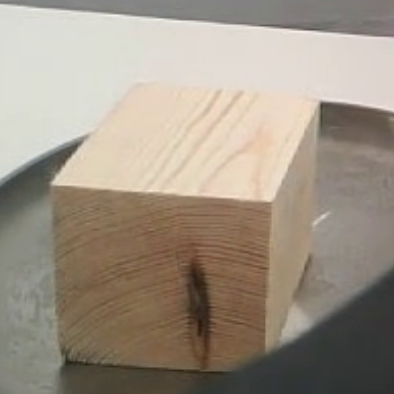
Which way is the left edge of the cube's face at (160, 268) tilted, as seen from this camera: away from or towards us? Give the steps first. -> Normal (right, down, forward): x=-0.22, y=0.56, z=-0.80
Result: away
